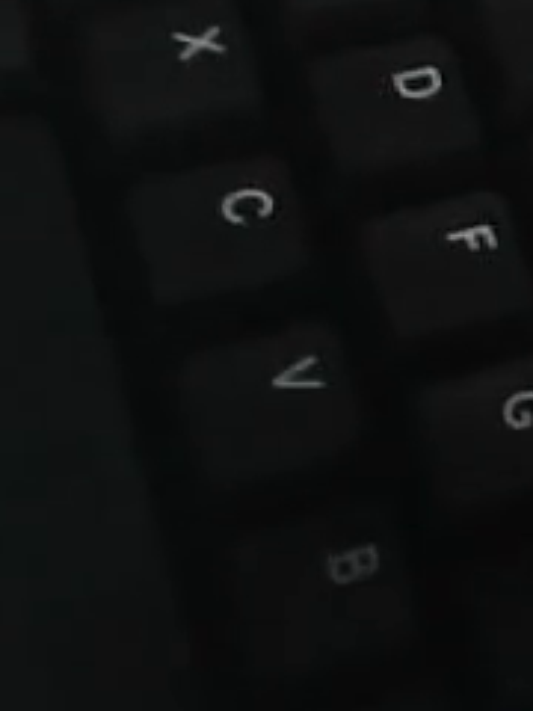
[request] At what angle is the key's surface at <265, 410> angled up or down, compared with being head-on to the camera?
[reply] 15° up
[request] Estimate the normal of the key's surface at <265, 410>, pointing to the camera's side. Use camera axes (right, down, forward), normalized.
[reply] x=-0.09, y=-0.30, z=-0.95
